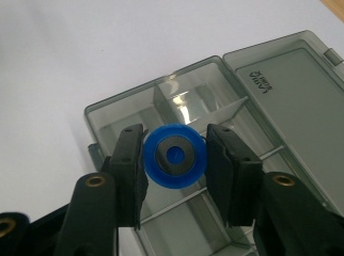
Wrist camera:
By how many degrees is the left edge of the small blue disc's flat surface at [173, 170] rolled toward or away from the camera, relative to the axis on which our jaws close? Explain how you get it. Normal (right, down, forward): [0.12, 0.05, -0.99]
Line between the fingertips: [1.00, 0.01, 0.08]
Result: 3° toward the camera
